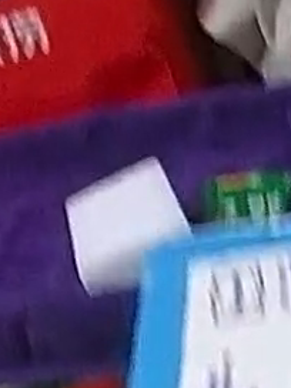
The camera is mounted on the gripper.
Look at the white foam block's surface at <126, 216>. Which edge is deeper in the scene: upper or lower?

Upper

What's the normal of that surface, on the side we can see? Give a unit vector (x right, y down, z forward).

(-0.39, -0.82, -0.41)

